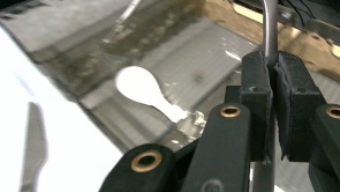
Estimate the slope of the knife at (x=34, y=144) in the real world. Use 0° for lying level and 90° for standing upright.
0°.
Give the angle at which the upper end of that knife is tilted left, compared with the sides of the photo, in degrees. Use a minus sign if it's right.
-4
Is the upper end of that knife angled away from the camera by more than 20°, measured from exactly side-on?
Yes.
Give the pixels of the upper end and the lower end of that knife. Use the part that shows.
(x=37, y=101) and (x=31, y=191)
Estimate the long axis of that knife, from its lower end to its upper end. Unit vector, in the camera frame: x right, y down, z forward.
[-0.31, -0.70, 0.65]
